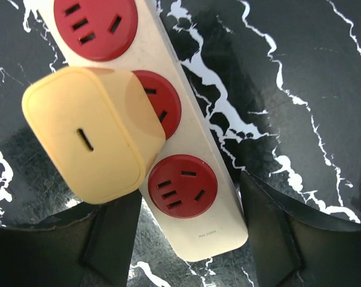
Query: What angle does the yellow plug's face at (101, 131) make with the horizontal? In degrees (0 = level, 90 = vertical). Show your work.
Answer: Normal (right, down, forward): (0.01, 0.29, -0.96)
Up: (-0.10, 0.28, -0.95)
Result: 6 deg
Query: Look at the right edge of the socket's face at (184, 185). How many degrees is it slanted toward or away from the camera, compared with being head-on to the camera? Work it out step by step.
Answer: Normal (right, down, forward): (-0.08, 0.30, -0.95)
Result: 4 deg toward
